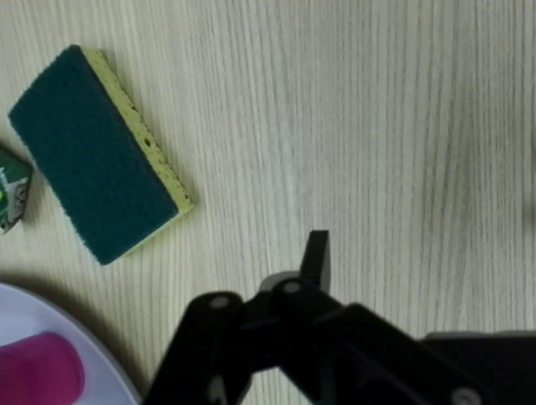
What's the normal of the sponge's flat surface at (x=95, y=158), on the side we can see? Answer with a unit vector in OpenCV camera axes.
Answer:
(-0.48, 0.16, -0.86)
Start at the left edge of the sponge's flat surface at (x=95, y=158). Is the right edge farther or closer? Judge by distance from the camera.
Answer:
Closer
